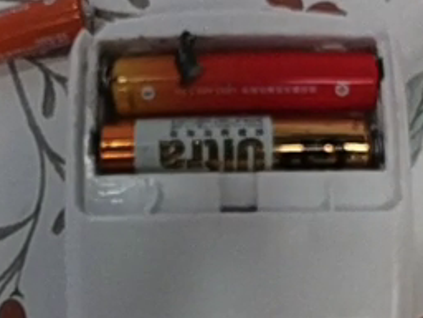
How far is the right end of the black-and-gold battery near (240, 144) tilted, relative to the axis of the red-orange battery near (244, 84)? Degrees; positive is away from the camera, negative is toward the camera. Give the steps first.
Ends: right (382, 145); left (97, 147)
Axis, left to right (right, down, forward): x=1.00, y=-0.01, z=0.01
Other ends: right (381, 81); left (107, 93)
Other axis, left to right: x=1.00, y=-0.05, z=-0.03
Result: 2
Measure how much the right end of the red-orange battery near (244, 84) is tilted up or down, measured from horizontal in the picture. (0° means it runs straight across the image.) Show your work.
Ends: right (381, 81); left (107, 93)
Result: Up by 3°
